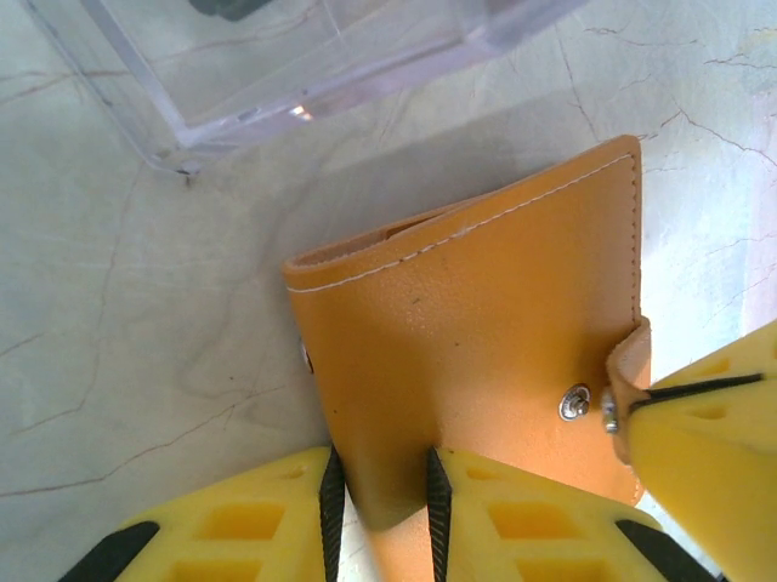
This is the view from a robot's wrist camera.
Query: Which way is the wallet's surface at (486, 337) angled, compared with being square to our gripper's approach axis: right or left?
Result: Right.
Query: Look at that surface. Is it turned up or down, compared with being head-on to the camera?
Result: Down.
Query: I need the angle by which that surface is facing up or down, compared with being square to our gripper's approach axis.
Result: Up by 9°.
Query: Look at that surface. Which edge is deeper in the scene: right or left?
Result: The right edge.
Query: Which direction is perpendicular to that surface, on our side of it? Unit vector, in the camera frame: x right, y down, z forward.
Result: [0.47, 0.26, -0.84]
